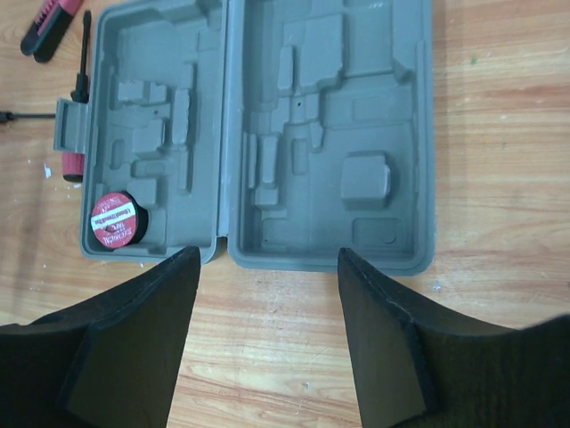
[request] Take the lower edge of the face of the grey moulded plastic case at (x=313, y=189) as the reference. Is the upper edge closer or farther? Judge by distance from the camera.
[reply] farther
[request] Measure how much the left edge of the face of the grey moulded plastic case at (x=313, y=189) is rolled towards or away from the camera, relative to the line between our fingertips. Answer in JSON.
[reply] {"direction": "away", "degrees": 20}
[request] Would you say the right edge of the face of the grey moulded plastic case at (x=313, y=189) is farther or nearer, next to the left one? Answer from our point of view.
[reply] nearer
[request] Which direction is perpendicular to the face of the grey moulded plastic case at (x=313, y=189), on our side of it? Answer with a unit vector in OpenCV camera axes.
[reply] x=-0.33, y=-0.08, z=-0.94
